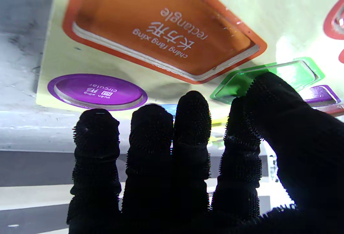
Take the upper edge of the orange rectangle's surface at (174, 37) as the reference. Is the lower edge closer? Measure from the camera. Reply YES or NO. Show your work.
Normal (right, down, forward): (0.04, 0.96, -0.28)
Result: NO
